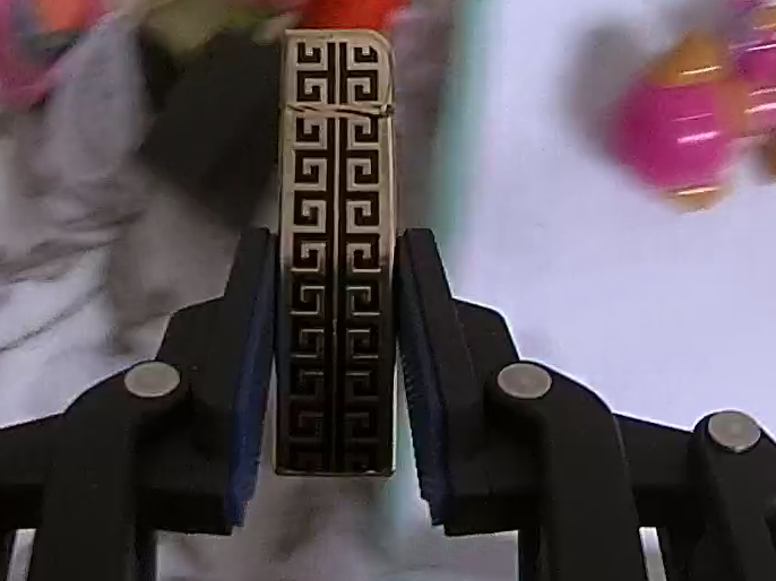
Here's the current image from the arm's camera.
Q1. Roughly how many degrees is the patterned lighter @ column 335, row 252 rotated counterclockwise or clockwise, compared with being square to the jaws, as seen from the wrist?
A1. 1 degree clockwise.

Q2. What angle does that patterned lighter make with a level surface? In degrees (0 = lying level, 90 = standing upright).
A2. 10 degrees.

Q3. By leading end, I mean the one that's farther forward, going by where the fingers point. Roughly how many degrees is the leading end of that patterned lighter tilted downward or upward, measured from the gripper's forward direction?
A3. 57 degrees upward.

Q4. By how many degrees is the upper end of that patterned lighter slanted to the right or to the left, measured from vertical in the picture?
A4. 1 degree to the right.

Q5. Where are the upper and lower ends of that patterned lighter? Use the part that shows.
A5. column 337, row 25 and column 332, row 478

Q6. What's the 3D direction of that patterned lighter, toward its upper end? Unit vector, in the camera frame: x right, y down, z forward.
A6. [0.00, -1.00, -0.01]

